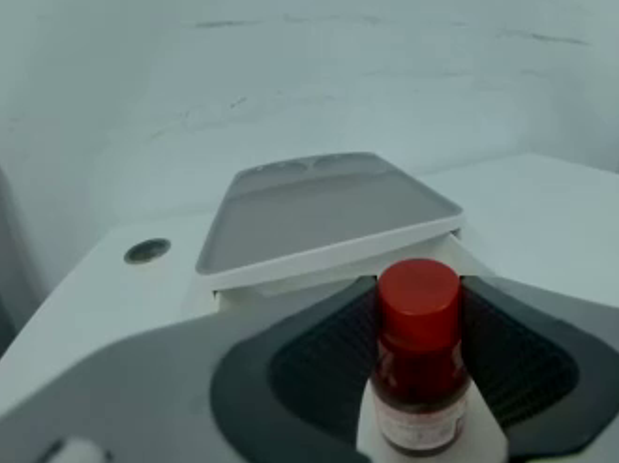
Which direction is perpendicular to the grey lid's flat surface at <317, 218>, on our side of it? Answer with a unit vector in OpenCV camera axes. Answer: [-0.18, -0.87, -0.46]
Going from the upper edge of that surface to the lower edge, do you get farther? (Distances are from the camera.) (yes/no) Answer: No.
